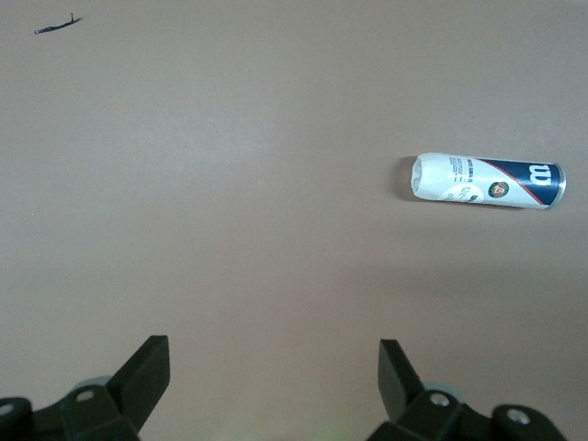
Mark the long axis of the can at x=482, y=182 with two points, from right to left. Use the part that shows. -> x=564, y=189 and x=411, y=175
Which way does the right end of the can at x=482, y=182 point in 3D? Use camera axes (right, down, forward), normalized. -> (0.99, 0.10, -0.06)
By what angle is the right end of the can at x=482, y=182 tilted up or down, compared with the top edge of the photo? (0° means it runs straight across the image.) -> down by 5°
